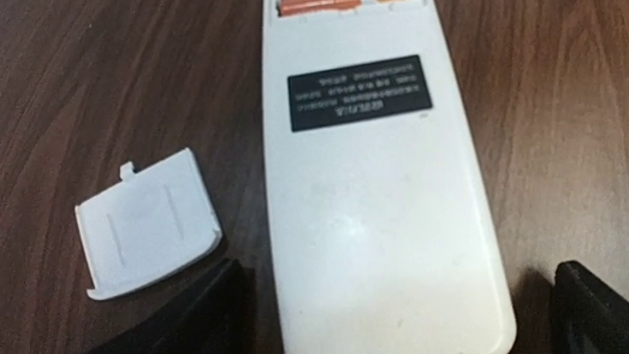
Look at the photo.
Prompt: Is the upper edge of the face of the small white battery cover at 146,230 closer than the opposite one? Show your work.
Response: Normal (right, down, forward): x=-0.19, y=-0.29, z=-0.94
Result: no

